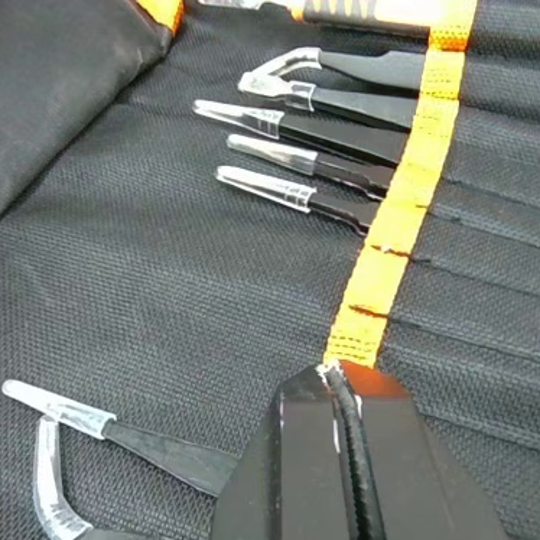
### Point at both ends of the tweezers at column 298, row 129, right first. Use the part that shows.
column 402, row 152 and column 193, row 106

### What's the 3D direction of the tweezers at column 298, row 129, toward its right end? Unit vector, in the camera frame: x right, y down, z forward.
(0.89, 0.28, -0.37)

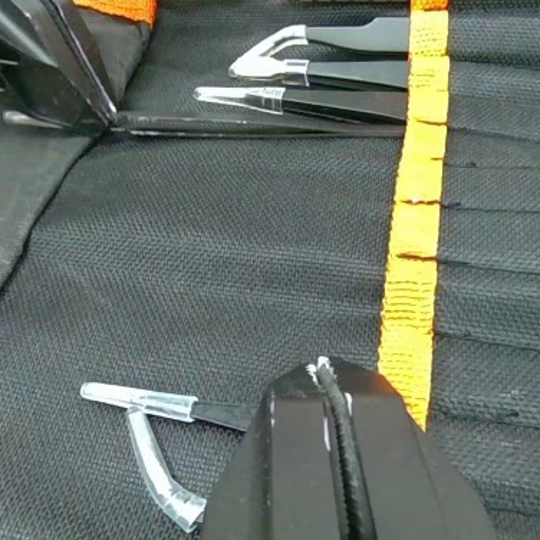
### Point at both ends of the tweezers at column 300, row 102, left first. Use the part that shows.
column 194, row 93 and column 406, row 111

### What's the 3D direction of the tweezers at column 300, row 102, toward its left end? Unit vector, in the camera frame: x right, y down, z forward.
(-0.94, -0.16, 0.29)

